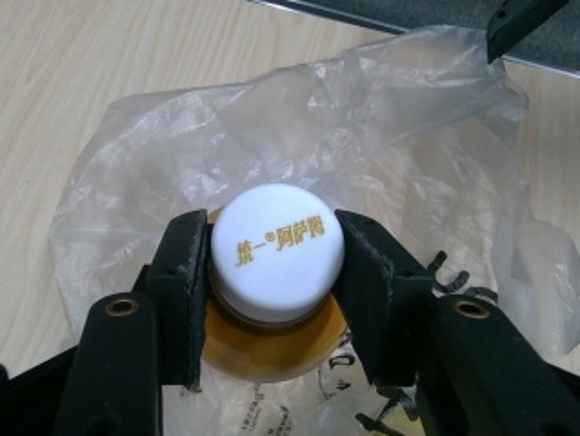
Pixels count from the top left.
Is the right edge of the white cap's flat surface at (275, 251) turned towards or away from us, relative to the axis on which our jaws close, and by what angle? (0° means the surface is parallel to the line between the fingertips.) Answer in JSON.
{"direction": "none", "degrees": 0}
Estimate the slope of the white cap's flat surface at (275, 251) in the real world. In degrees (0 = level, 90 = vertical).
0°
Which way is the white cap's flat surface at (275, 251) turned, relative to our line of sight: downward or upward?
up
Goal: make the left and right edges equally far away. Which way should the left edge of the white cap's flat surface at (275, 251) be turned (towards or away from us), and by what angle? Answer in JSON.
{"turn": "away", "degrees": 6}
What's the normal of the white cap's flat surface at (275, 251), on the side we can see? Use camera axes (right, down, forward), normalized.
(0.13, -0.35, -0.93)
